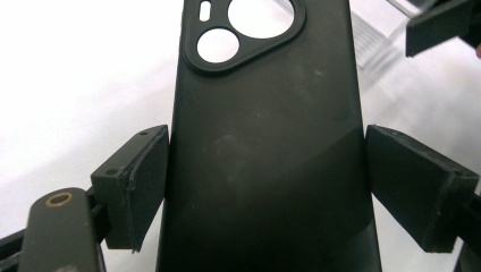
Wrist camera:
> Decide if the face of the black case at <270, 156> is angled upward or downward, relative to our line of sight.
up
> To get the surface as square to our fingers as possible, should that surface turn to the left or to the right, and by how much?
turn it 2 degrees right
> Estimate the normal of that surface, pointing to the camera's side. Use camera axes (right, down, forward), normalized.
x=-0.03, y=-0.27, z=-0.96
